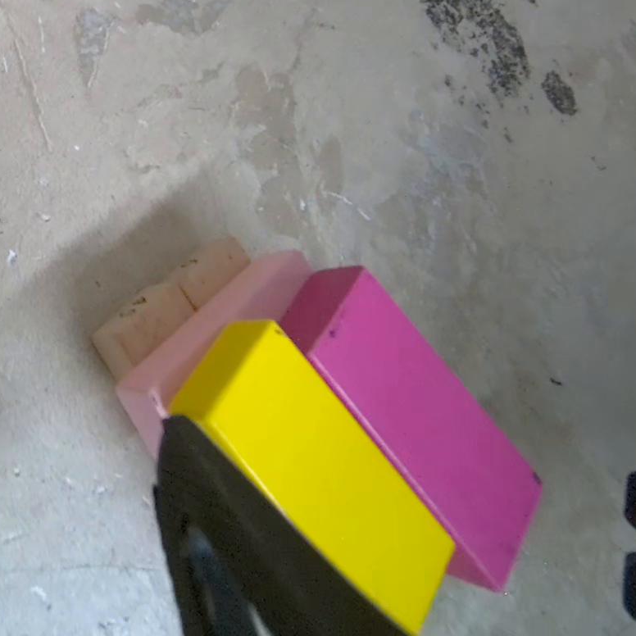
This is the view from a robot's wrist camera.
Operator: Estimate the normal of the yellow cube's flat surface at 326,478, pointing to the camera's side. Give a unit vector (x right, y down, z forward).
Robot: [0.71, -0.08, -0.70]
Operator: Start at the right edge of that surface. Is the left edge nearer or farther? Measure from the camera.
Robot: nearer
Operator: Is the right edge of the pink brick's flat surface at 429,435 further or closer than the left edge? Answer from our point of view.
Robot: further
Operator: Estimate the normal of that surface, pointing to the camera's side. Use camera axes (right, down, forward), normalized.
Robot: [0.72, -0.08, -0.69]
